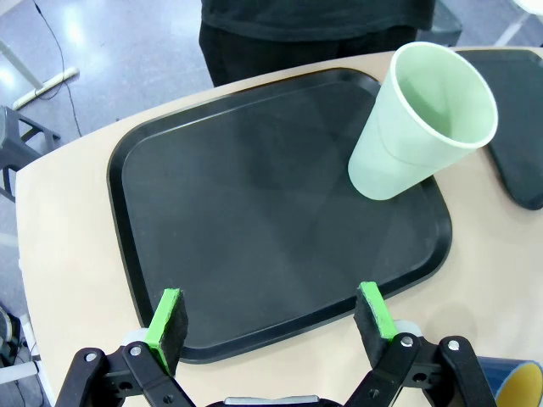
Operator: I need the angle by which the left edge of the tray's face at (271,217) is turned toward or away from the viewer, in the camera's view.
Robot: 1° toward the viewer
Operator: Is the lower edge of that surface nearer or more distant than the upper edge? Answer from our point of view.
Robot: Nearer
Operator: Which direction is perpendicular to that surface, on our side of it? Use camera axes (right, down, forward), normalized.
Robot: (0.02, -0.26, -0.97)
